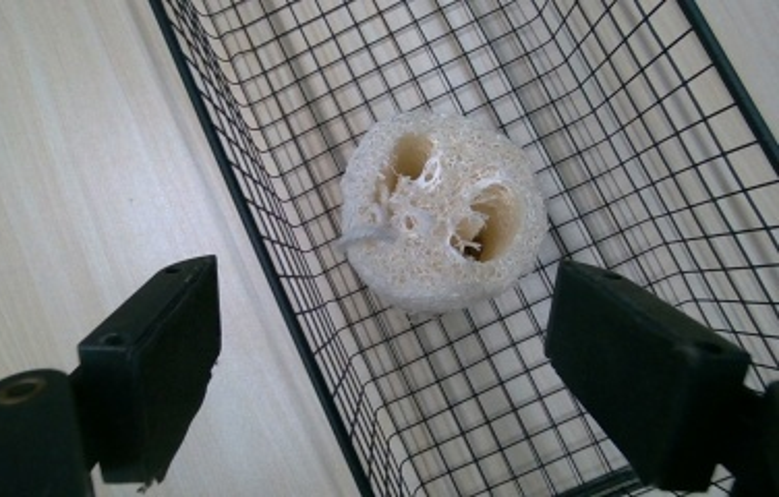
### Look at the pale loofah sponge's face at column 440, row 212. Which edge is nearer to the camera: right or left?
left

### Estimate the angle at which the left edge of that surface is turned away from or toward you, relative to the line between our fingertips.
1 deg toward

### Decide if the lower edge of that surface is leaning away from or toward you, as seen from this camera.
toward

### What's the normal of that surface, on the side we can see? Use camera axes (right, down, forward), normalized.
[0.13, -0.23, -0.96]

